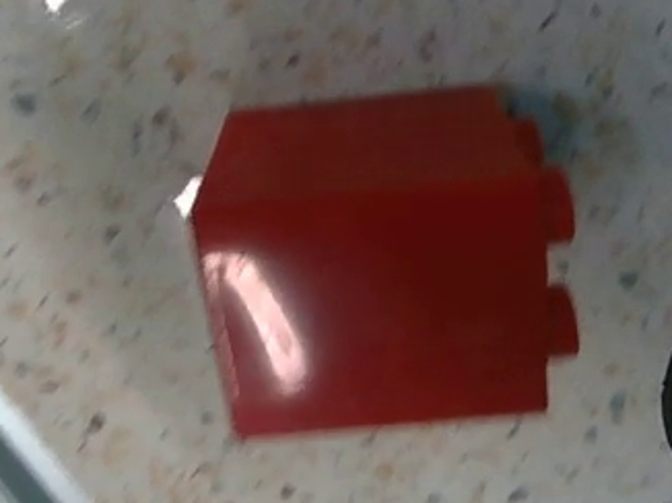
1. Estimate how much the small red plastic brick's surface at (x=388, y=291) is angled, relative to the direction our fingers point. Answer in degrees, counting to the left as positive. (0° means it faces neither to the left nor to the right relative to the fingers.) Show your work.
Normal (right, down, forward): (-0.02, 0.48, -0.87)
Fingers: (-0.02, -0.63, 0.78)
Result: 2
